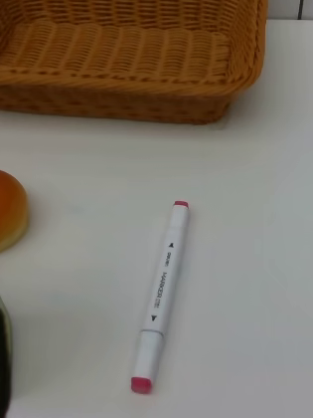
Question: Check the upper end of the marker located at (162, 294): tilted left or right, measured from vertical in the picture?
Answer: right

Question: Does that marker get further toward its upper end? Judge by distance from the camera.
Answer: yes

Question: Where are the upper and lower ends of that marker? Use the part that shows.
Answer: (183, 201) and (140, 393)

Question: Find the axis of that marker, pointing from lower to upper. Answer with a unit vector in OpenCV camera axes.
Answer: x=0.19, y=-0.73, z=0.65

